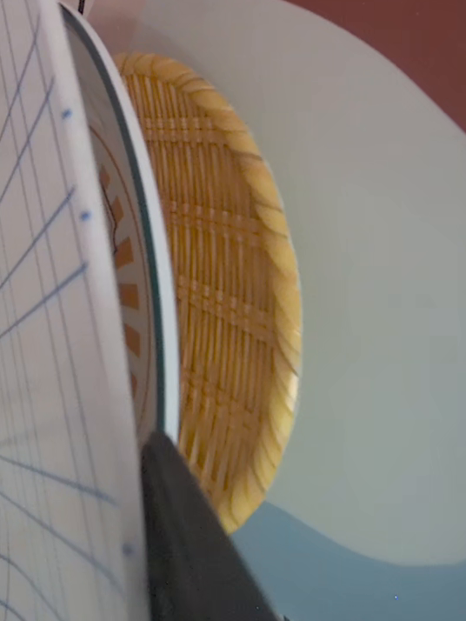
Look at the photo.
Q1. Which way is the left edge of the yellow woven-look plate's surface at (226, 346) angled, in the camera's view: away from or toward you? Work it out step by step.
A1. Normal (right, down, forward): [-0.76, 0.03, -0.65]
Result: Away

